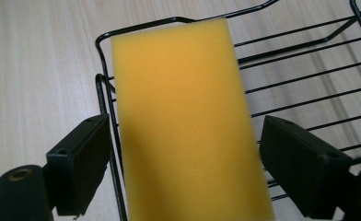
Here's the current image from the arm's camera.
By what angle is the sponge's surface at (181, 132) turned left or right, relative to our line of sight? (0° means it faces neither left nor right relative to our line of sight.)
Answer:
2 degrees right
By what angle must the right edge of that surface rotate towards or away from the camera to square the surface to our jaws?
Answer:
Turn it 3 degrees away from the camera
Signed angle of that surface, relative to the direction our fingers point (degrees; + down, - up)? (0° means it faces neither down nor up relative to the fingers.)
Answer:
-31
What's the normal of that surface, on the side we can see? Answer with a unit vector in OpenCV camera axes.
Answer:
[0.03, -0.23, -0.97]
